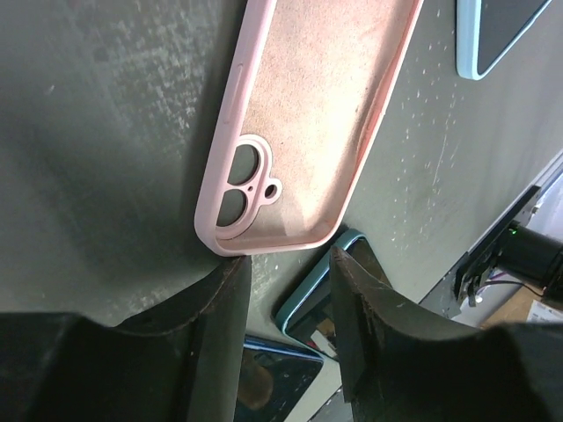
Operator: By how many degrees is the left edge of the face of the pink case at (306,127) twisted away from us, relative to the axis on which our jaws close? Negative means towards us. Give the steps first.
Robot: Normal (right, down, forward): [0.61, 0.41, -0.67]
Line between the fingertips: [1.00, 0.00, -0.03]
Result: -39
